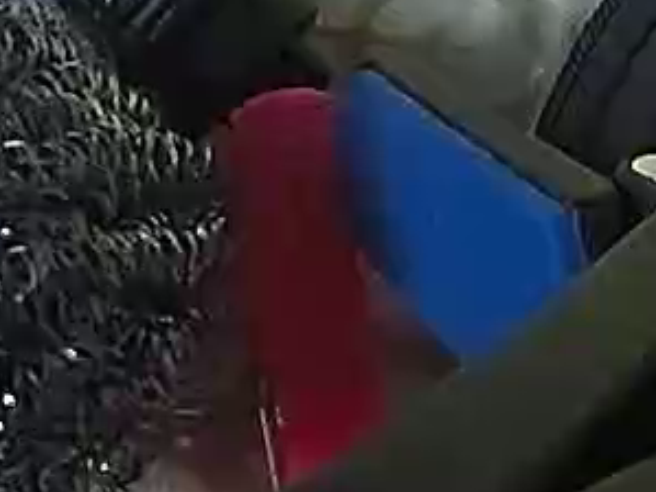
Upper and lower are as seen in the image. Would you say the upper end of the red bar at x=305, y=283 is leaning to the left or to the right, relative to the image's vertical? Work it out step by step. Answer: Ends: upper x=268, y=91; lower x=339, y=474
Result: left
